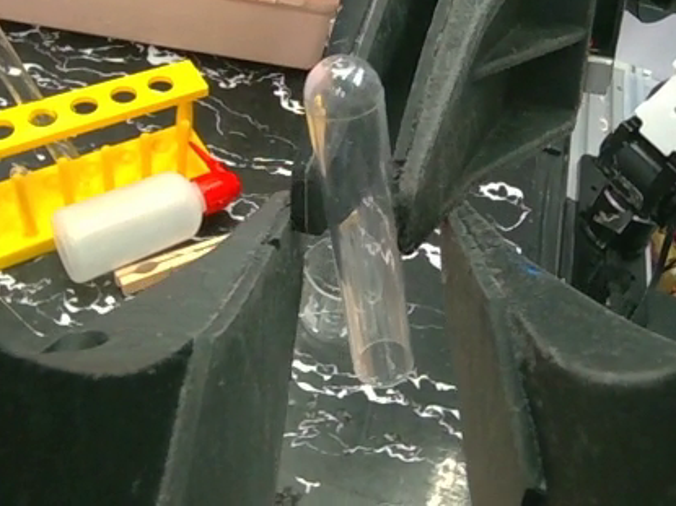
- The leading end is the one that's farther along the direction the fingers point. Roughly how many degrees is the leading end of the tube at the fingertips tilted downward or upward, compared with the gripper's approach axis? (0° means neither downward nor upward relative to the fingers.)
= up by 64 deg
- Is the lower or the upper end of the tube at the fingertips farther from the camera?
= lower
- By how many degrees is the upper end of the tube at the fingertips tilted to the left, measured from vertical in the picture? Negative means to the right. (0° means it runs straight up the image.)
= 9
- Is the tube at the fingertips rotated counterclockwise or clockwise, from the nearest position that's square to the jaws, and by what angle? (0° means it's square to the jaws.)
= CCW by 8 deg
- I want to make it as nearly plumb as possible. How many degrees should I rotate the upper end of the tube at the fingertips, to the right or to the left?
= turn it right by 23 deg
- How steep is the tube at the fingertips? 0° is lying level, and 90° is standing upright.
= 63 deg
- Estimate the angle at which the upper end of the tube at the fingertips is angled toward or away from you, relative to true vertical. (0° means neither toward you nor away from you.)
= away by 16 deg
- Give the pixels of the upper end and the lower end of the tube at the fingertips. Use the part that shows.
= (x=339, y=55) and (x=390, y=386)
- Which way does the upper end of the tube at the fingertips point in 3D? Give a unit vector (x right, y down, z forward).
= x=-0.15, y=-0.82, z=-0.56
